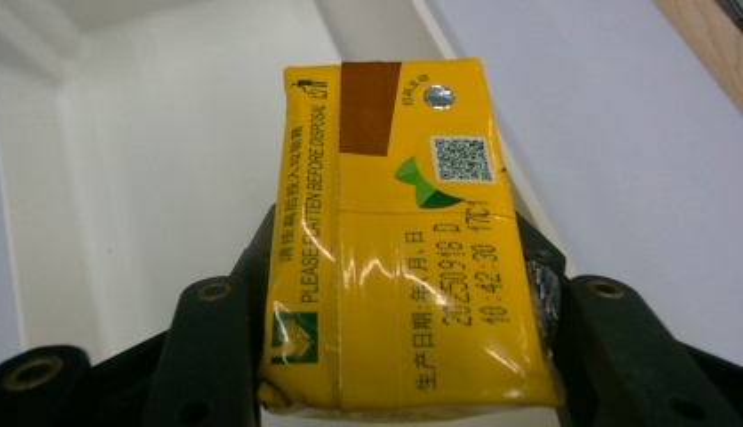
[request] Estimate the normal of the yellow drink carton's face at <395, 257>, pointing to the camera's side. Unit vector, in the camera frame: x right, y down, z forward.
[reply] x=-0.02, y=-0.39, z=-0.92
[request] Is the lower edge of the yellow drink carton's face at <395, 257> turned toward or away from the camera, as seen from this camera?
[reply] toward the camera
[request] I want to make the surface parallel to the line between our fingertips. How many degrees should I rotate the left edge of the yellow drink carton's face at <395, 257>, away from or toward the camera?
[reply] turn it toward the camera by 2°
